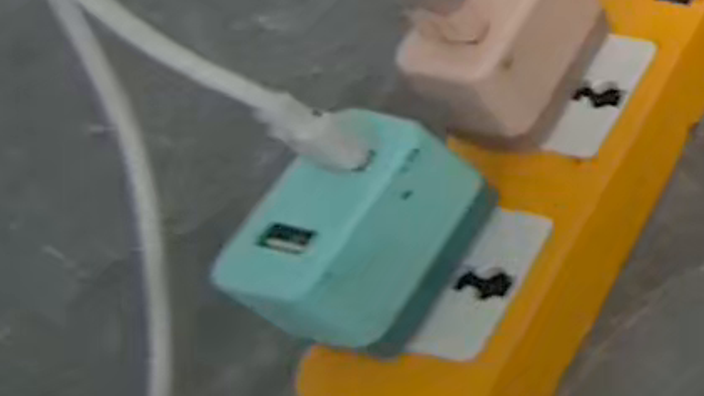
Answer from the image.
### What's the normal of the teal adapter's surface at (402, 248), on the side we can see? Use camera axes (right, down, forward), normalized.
x=0.72, y=0.30, z=-0.63

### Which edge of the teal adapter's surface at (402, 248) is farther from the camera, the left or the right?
the right edge

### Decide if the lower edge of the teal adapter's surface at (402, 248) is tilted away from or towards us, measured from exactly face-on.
away from us

